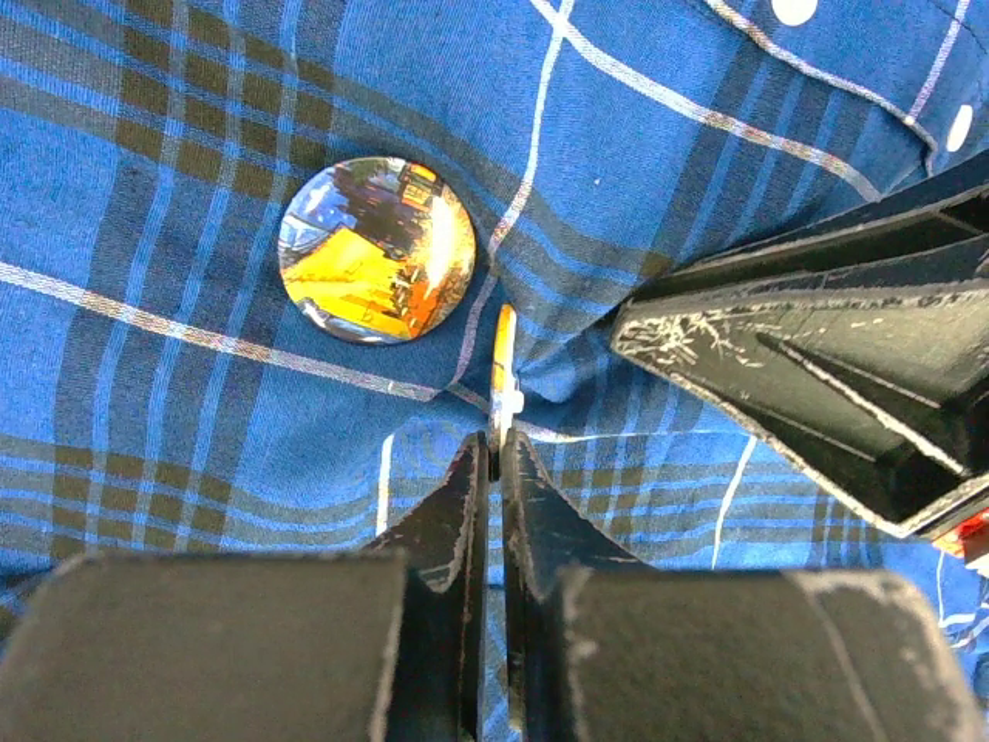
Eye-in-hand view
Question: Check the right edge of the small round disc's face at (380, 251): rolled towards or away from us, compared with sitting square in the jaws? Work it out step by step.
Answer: Normal (right, down, forward): x=0.29, y=0.34, z=-0.89
Line between the fingertips: x=1.00, y=-0.01, z=-0.02
Result: Away from us

